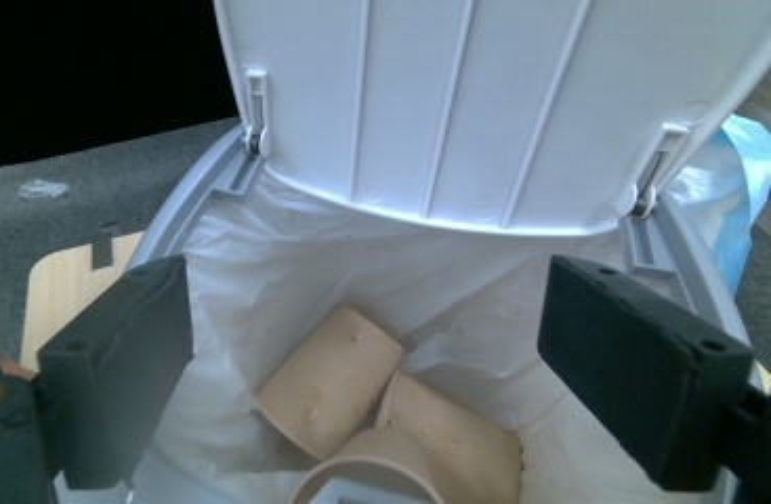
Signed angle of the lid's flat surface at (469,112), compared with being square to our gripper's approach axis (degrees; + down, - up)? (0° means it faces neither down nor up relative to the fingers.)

23

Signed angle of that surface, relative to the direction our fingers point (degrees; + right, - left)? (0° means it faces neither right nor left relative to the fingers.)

-16

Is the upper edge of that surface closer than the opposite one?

yes

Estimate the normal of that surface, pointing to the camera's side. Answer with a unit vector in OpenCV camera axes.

(-0.16, 0.63, -0.76)

